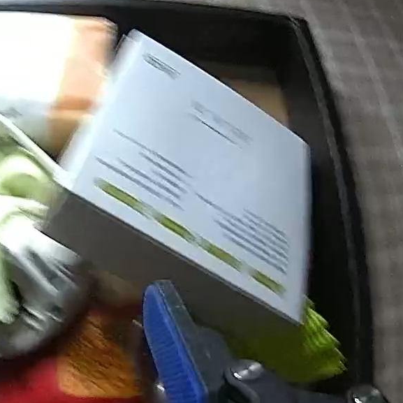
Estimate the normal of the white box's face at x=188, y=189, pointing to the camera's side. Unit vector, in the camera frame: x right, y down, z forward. x=0.56, y=-0.48, z=-0.67
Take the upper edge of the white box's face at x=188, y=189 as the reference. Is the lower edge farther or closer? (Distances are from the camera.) closer
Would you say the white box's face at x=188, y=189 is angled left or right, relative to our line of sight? right
